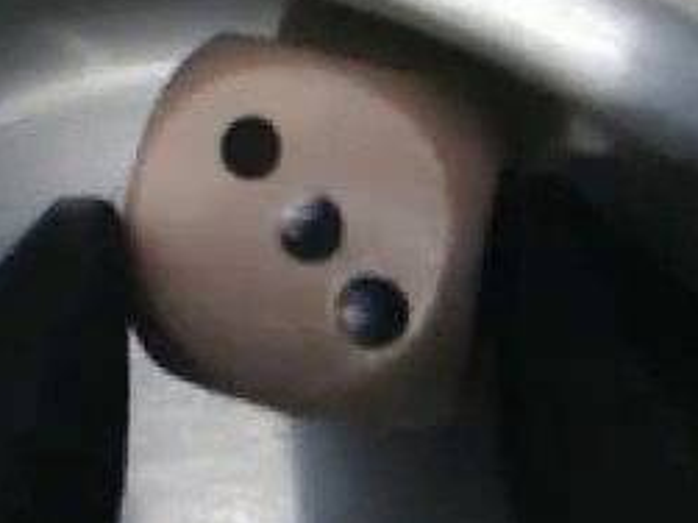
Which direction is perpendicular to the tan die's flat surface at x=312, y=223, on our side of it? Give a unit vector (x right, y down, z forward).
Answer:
(-0.19, 0.16, -0.97)
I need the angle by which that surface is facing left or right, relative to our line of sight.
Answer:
12 deg left.
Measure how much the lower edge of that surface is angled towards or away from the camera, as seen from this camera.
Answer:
8 deg away.
